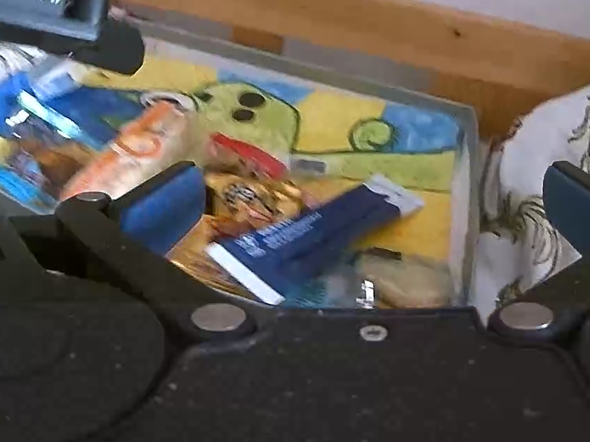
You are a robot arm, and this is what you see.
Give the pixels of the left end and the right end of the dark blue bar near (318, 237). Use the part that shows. (225, 289) and (410, 181)
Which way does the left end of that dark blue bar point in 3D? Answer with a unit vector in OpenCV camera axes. x=-0.62, y=0.33, z=-0.71
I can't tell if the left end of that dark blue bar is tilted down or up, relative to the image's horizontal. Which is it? down
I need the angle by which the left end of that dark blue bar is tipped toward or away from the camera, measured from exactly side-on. 50 deg toward
